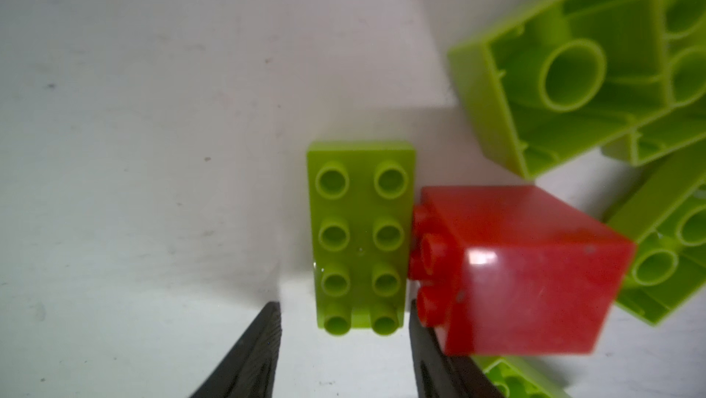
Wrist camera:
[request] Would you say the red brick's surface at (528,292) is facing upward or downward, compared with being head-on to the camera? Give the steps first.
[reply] Normal (right, down, forward): (0.00, 0.40, -0.92)
Result: Down.
